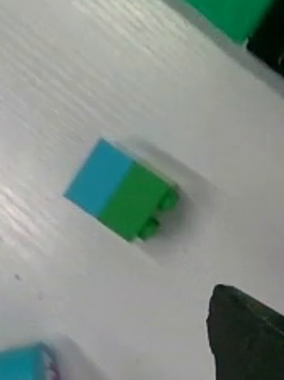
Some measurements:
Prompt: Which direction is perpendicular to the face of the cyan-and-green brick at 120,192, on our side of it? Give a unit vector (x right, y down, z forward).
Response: (-0.15, 0.02, -0.99)

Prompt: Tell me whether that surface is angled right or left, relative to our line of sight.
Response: left

